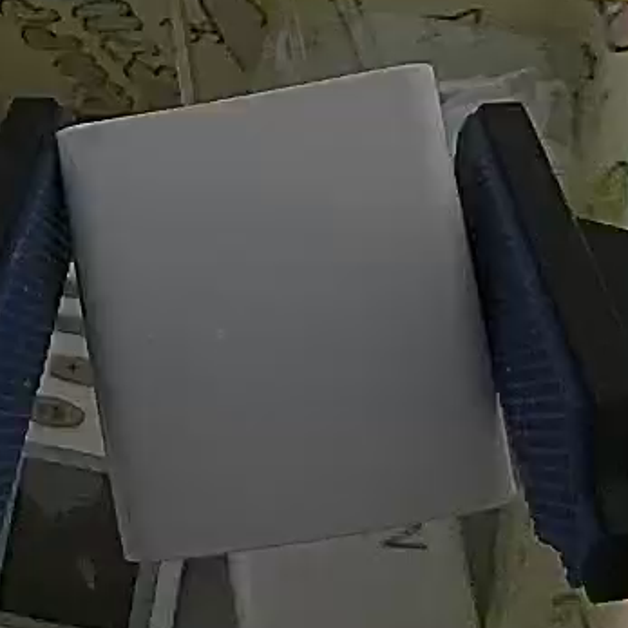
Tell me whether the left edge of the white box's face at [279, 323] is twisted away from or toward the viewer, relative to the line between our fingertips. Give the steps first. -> Normal (right, down, forward): x=-0.12, y=0.07, z=-0.99
Line between the fingertips: x=1.00, y=-0.01, z=0.04
Result: away
